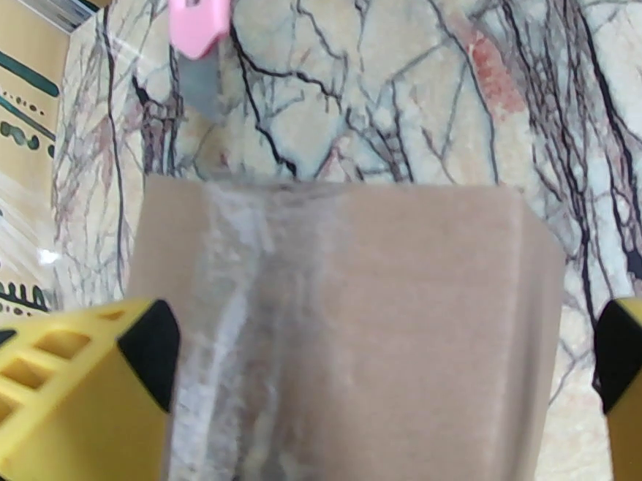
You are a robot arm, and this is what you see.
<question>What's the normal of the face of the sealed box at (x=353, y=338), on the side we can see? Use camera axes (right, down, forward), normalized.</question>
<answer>[-0.46, -0.14, -0.88]</answer>
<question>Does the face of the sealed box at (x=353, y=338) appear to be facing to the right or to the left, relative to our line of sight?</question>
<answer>To the left.</answer>
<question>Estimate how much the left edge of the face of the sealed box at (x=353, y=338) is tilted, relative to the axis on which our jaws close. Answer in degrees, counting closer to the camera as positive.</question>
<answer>-22</answer>
